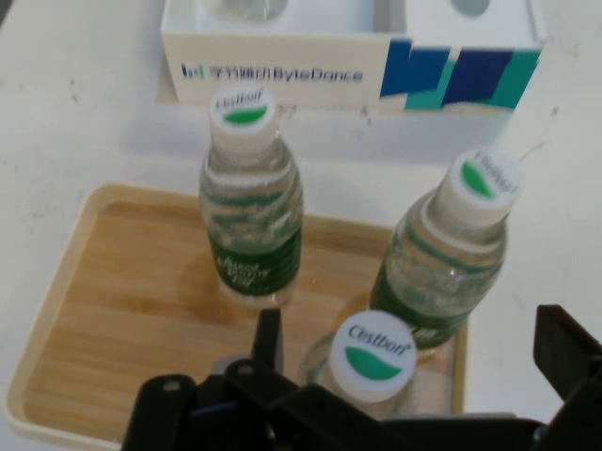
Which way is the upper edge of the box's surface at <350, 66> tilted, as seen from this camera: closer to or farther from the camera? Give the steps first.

Normal (right, down, forward): x=-0.05, y=0.88, z=-0.48
Result: closer

